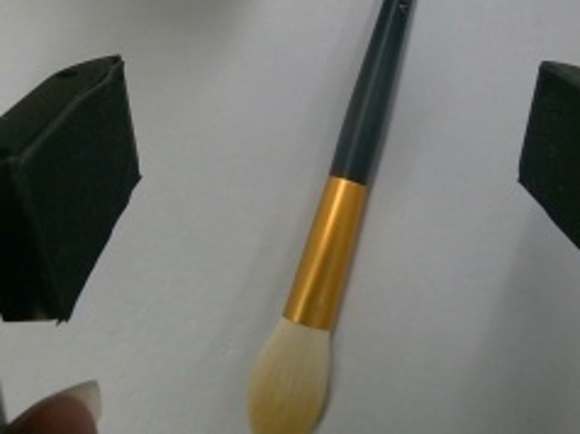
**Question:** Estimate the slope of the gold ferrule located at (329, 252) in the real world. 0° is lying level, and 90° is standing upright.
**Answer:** 0°

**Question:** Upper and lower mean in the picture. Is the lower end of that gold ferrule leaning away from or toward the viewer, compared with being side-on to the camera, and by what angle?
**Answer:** away from the viewer by 3°

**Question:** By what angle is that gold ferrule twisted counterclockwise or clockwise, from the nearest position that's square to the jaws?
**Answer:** clockwise by 18°

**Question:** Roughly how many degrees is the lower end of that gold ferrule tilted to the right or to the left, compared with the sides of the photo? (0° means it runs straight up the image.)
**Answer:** to the left by 16°

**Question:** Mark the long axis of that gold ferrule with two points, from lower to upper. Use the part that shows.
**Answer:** (308, 326) and (349, 181)

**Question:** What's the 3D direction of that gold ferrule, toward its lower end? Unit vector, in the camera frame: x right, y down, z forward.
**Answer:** x=-0.28, y=0.96, z=0.01

